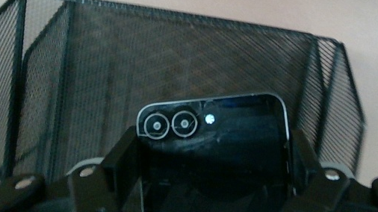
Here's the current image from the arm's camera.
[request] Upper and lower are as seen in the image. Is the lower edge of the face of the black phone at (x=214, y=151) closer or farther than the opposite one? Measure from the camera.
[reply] farther
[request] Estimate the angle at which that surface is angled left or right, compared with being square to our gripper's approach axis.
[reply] right by 3 degrees
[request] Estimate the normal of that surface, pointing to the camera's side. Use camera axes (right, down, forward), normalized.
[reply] [-0.11, 0.13, -0.99]
